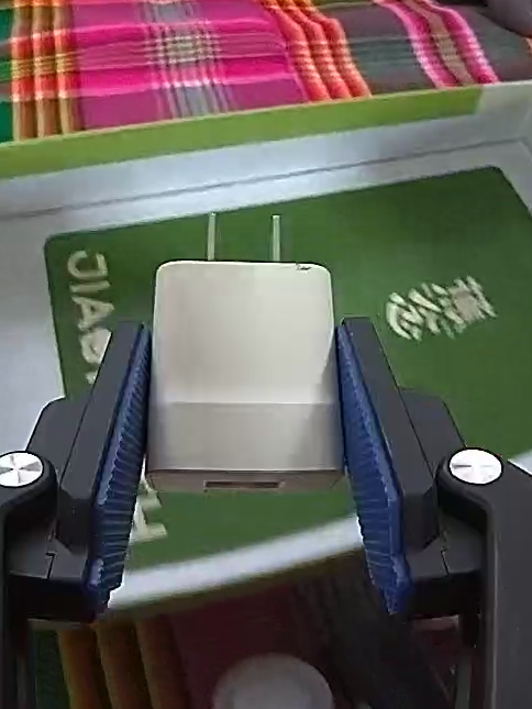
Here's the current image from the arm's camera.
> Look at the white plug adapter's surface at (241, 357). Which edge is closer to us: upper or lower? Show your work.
Normal (right, down, forward): x=0.13, y=-0.38, z=-0.91
Result: The lower edge
